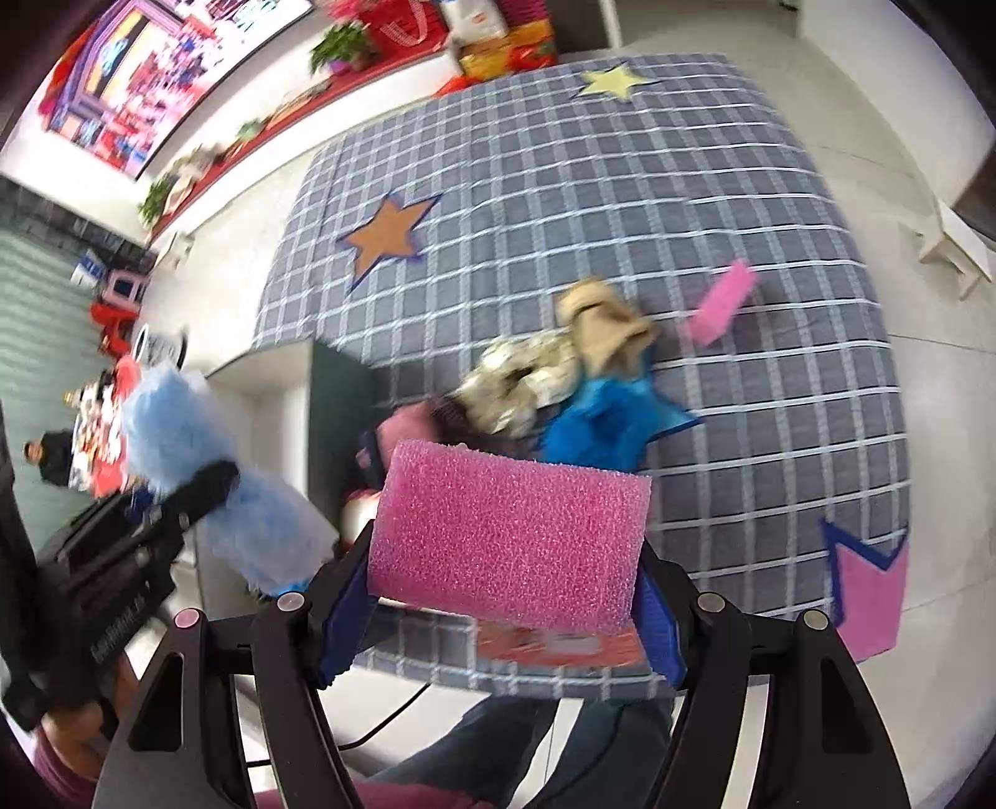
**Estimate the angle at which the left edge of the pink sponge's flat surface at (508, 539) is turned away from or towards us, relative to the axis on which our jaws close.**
4° away.

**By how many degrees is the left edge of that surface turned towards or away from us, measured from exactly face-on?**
3° away.

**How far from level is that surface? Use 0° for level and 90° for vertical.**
16°.

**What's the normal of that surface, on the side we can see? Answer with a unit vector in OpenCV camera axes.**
[-0.08, -0.31, -0.95]

